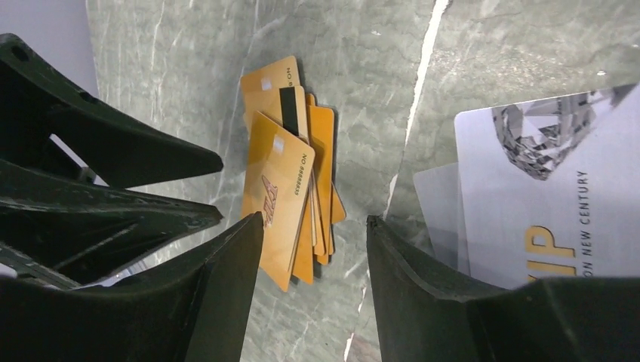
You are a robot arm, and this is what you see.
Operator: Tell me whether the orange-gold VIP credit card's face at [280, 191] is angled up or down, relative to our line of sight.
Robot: Down.
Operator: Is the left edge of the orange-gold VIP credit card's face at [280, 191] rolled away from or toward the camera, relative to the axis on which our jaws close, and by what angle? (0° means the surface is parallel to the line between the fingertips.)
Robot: 44° away from the camera.
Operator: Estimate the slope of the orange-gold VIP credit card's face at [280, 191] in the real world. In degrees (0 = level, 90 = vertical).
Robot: 2°.
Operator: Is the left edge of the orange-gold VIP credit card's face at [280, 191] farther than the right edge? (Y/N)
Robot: Y
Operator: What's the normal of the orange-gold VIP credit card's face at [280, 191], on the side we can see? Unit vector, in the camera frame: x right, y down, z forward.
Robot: x=-0.72, y=0.18, z=-0.67
